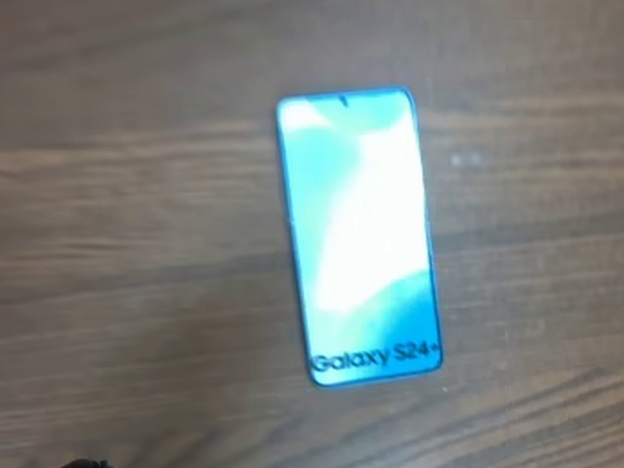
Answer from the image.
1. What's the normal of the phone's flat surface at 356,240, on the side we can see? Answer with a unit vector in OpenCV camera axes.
x=0.00, y=-0.08, z=-1.00
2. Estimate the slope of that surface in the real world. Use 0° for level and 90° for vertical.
1°
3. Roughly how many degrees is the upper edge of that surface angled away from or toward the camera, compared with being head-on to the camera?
away from the camera by 4°
